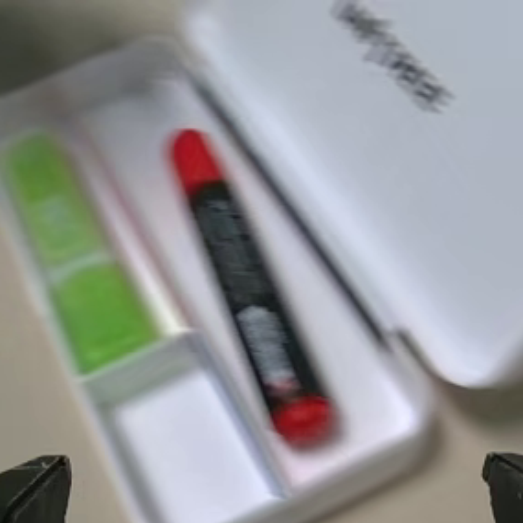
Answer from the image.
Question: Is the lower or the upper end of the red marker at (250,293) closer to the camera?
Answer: Lower.

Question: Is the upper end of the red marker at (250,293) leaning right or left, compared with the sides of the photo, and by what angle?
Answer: Left by 23 deg.

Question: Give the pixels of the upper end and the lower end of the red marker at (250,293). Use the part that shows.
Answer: (183,131) and (313,445)

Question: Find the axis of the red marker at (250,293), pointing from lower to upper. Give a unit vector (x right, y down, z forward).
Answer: (-0.32, -0.71, 0.63)

